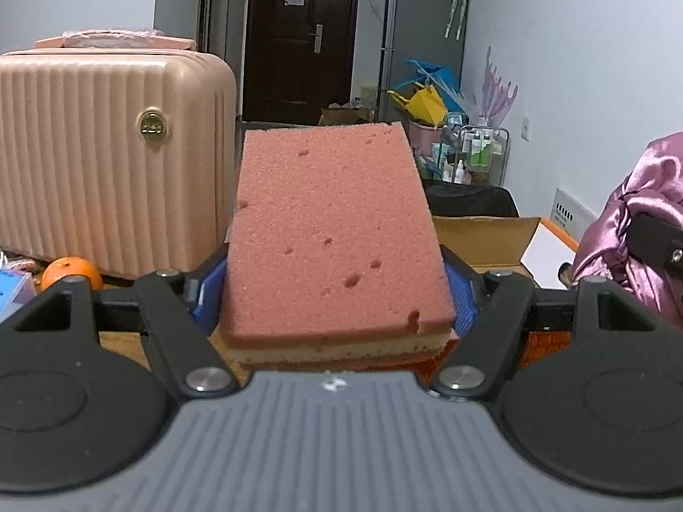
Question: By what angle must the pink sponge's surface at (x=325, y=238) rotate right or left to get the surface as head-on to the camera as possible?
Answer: turn it right by 4°

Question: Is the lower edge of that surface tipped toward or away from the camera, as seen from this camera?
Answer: toward

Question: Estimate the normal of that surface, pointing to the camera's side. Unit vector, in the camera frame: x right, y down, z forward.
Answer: [-0.03, -0.58, -0.81]

